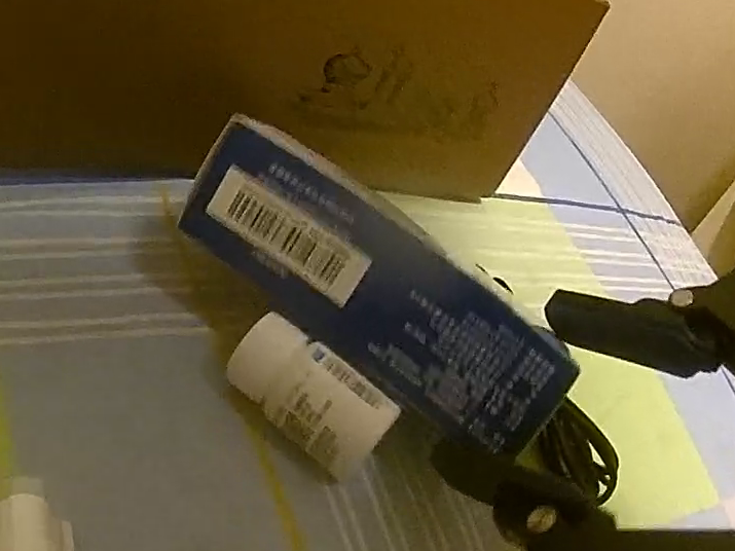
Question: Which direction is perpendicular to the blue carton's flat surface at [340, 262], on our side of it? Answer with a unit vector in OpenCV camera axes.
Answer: x=-0.24, y=0.11, z=-0.96

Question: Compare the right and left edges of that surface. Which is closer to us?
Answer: right

